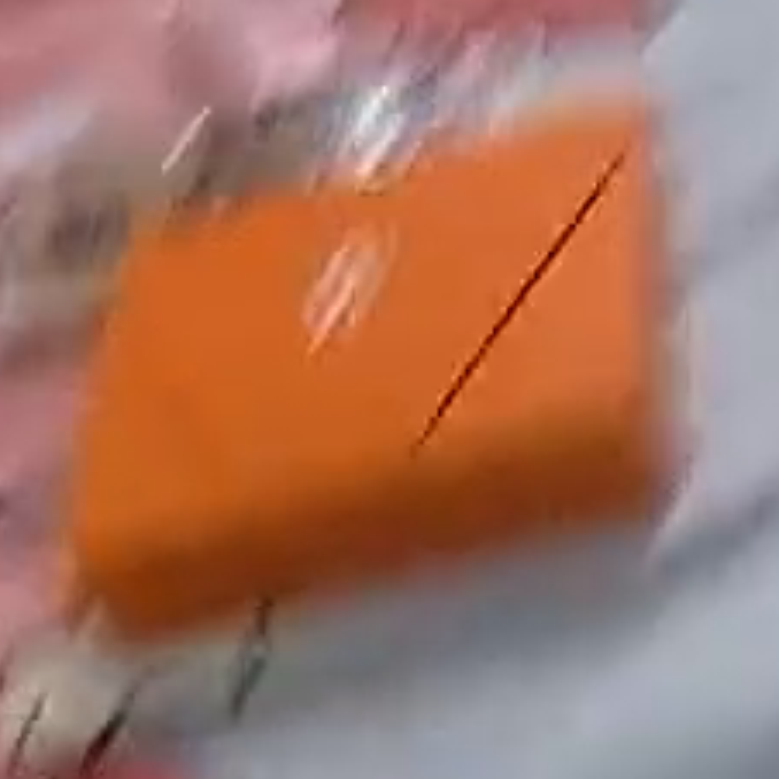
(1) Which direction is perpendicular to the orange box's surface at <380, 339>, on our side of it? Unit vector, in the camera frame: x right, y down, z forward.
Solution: (-0.40, -0.64, -0.66)
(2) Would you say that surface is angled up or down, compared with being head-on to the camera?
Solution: up
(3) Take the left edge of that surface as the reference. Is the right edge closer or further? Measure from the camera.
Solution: closer
